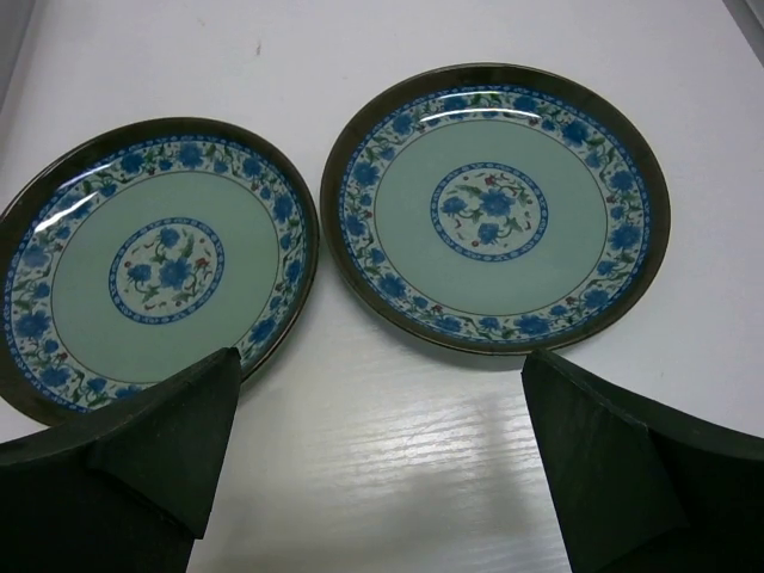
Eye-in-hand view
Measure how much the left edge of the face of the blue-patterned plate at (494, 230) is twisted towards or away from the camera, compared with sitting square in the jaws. away by 3°
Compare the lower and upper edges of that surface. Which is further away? upper
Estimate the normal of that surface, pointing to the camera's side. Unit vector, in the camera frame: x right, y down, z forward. (-0.07, -0.40, -0.91)
